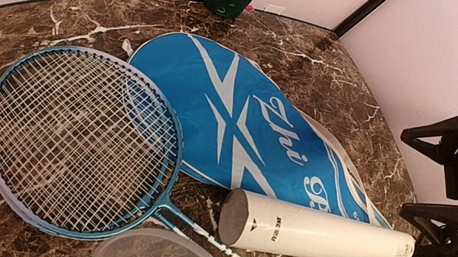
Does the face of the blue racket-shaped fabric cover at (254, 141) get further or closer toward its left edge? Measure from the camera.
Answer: Closer
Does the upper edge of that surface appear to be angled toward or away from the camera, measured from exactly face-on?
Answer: Away from the camera
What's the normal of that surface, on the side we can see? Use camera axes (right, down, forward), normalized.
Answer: x=0.43, y=-0.48, z=-0.76
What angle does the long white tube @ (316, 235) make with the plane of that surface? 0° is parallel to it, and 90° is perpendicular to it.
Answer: 2°
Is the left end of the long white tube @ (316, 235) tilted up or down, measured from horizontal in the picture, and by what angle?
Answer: 10° up
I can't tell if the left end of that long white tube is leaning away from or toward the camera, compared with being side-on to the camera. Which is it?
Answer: Toward the camera
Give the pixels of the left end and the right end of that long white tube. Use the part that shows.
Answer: (220, 215) and (413, 250)
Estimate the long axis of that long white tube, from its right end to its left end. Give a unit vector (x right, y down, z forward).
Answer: x=-0.88, y=-0.34, z=-0.33
